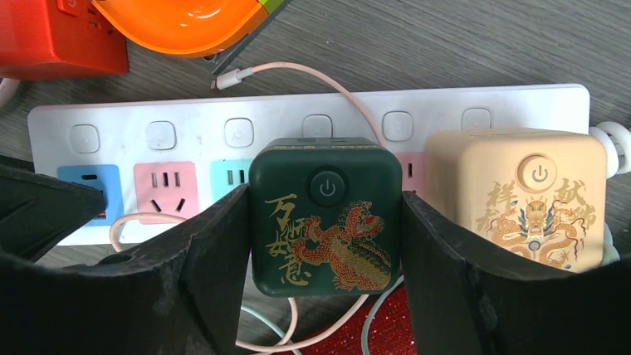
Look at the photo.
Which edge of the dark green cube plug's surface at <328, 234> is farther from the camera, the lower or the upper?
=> The lower edge.
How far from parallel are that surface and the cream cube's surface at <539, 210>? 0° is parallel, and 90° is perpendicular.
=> 5 deg.
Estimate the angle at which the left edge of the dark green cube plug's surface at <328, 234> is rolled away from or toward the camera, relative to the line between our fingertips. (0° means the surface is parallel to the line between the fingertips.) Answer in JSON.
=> {"direction": "toward", "degrees": 2}
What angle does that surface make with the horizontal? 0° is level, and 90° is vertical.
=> 3 deg.
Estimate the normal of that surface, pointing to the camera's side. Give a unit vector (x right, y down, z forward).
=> x=-0.01, y=0.19, z=-0.98
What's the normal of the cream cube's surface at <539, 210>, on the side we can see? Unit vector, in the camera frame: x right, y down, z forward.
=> x=-0.10, y=0.17, z=-0.98
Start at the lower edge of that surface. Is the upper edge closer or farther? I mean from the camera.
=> Closer.
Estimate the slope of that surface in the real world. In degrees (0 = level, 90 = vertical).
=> 2 deg.
